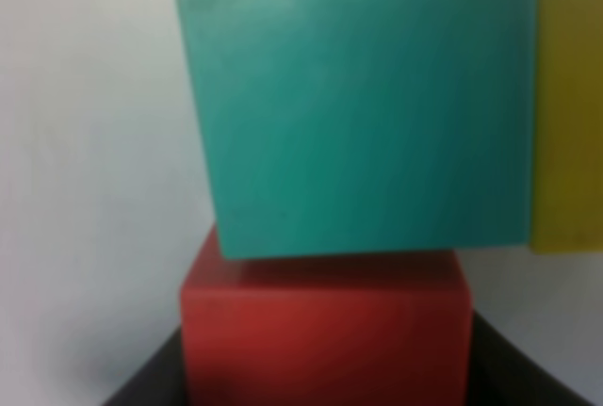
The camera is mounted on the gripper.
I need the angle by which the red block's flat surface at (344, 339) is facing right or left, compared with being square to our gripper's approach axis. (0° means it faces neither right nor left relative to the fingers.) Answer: left by 5 degrees
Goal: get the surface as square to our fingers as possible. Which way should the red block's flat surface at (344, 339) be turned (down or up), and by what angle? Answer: turn it down by 3 degrees
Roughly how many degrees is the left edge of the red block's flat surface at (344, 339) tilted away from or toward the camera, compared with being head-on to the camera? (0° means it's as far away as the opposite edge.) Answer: 0 degrees
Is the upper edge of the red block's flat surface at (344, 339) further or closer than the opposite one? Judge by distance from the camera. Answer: closer
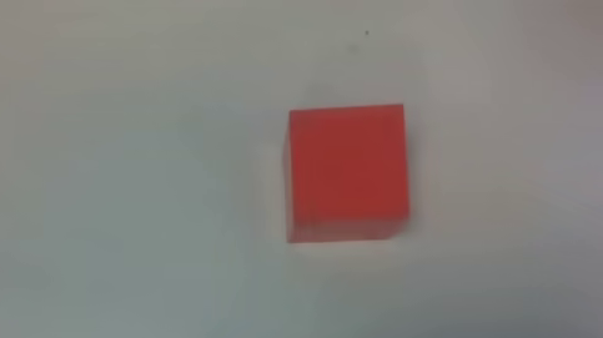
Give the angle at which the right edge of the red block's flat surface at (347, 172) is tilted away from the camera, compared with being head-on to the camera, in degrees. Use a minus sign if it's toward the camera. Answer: 9
